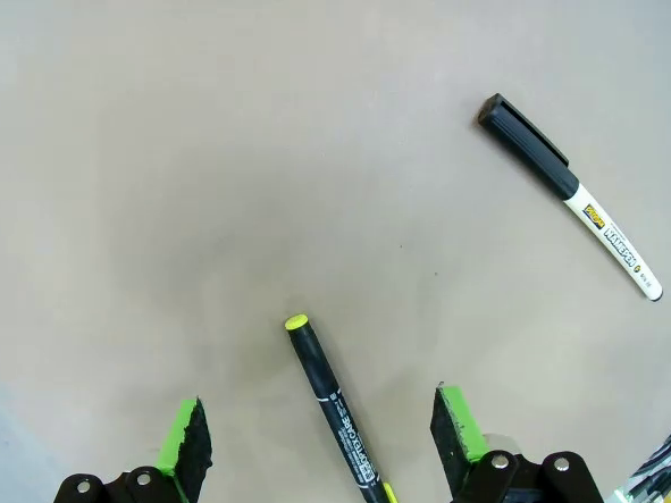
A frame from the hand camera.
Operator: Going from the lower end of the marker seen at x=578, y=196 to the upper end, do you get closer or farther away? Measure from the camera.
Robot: closer
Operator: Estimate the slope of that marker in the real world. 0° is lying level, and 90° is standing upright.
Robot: 2°
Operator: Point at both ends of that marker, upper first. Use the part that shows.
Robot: x=484, y=103 and x=658, y=300
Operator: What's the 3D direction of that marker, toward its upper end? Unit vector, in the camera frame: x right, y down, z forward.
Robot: x=-0.81, y=-0.54, z=-0.20
